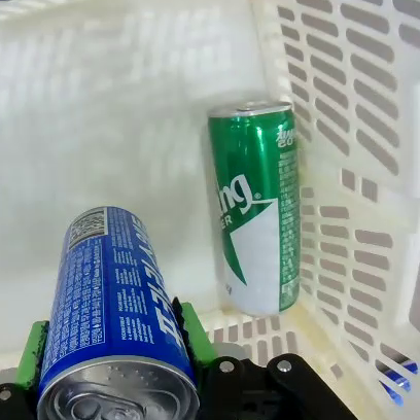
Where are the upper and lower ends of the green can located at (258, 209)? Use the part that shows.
(241, 105) and (266, 315)
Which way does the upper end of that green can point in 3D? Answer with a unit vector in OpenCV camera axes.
[-0.16, -0.94, -0.32]
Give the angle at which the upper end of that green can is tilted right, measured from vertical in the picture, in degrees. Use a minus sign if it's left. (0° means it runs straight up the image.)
-7
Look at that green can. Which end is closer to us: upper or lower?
The upper end
